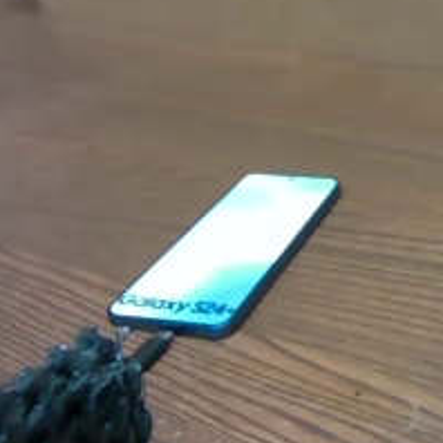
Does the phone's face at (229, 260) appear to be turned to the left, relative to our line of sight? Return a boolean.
true
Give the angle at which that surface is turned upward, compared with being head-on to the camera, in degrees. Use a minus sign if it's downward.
57
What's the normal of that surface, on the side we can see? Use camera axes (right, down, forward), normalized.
x=-0.23, y=-0.84, z=-0.49
